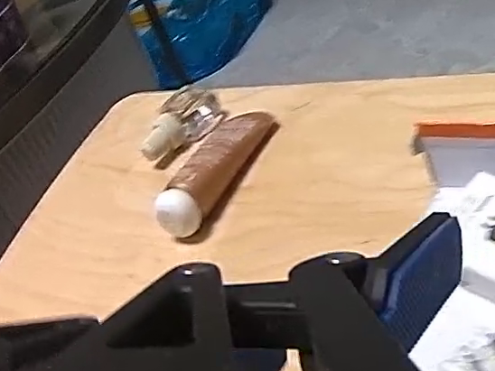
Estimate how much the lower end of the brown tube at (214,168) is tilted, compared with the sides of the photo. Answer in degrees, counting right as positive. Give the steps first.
Ends: lower (165,229); upper (264,109)
Result: -40

